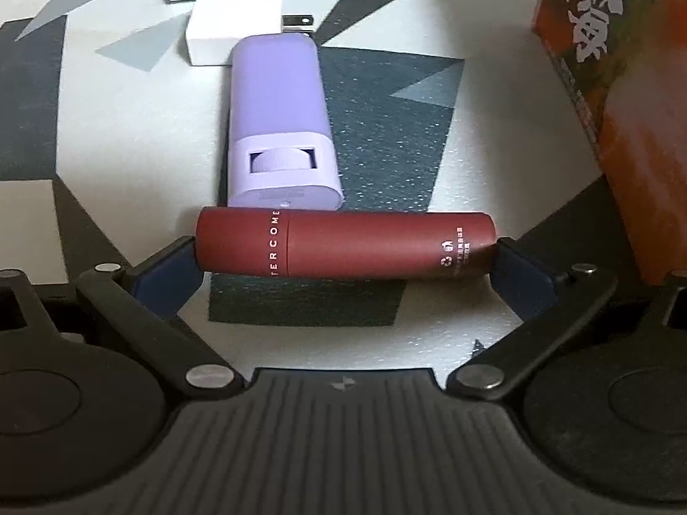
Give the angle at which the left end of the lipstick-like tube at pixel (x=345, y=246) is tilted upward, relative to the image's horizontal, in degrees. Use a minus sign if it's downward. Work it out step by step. Ends: left (x=195, y=237); right (x=496, y=247)
Result: 2
